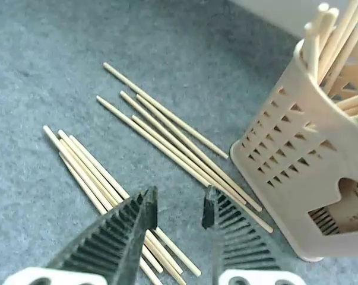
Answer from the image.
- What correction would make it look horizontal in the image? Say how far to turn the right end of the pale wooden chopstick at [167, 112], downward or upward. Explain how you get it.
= Ends: right [227, 158]; left [103, 63]
Result: Turn it 37 degrees upward.
